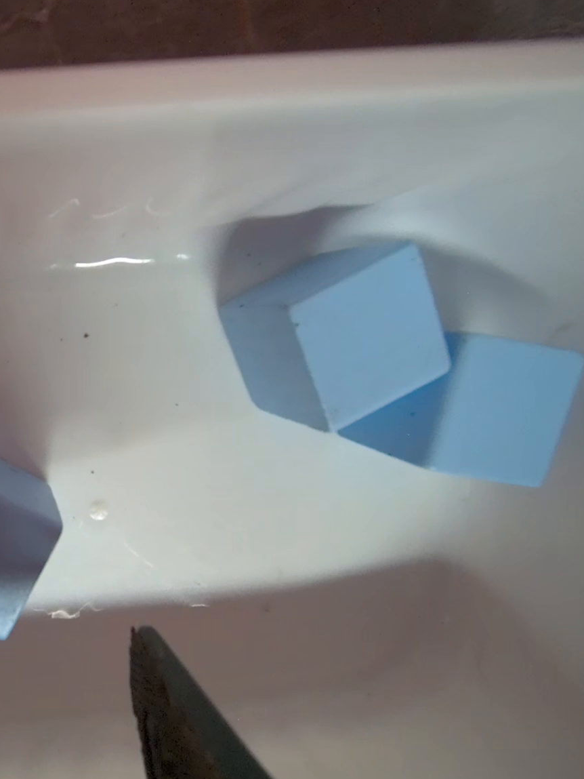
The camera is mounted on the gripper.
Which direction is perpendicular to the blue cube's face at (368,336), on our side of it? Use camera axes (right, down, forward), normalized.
x=0.57, y=0.16, z=-0.81
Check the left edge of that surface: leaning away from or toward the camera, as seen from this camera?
Toward
